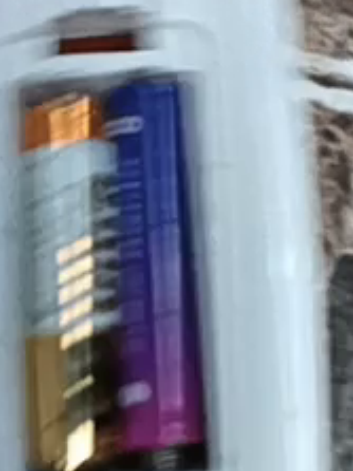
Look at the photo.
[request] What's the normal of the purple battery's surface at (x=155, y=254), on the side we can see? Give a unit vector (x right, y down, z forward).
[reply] (0.03, -0.21, -0.98)
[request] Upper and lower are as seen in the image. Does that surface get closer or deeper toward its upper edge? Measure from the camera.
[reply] Deeper.
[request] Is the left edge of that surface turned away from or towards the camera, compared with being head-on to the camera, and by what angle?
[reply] 0 degrees.
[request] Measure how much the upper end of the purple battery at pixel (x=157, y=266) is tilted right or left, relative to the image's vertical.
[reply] 3 degrees left.
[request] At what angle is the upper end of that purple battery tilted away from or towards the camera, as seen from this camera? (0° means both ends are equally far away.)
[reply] 11 degrees away.
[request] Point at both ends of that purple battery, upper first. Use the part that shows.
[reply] (x=148, y=80) and (x=164, y=451)
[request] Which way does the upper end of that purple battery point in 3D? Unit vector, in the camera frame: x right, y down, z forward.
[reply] (-0.05, -0.98, 0.21)
